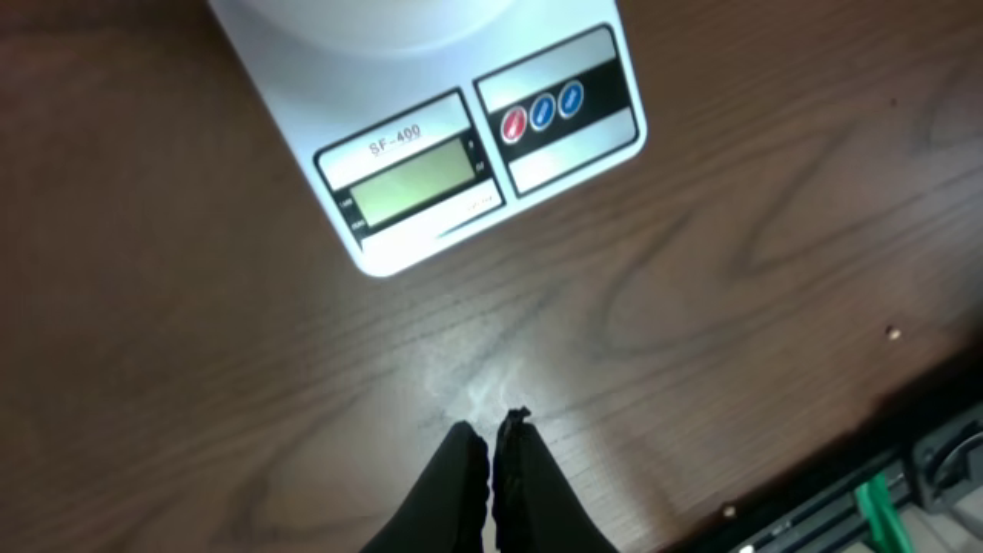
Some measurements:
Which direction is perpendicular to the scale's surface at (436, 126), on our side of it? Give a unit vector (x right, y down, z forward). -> [0.27, 0.32, -0.91]
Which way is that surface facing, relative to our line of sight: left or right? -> Right.
